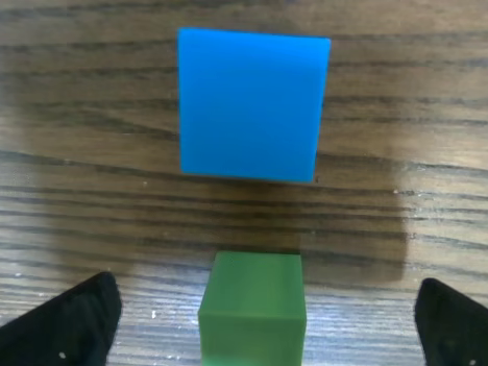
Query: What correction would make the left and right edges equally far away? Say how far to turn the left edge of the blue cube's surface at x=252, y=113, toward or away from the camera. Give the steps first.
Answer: Normal (right, down, forward): x=-0.12, y=0.29, z=-0.95
Result: Turn it 5 degrees toward the camera.
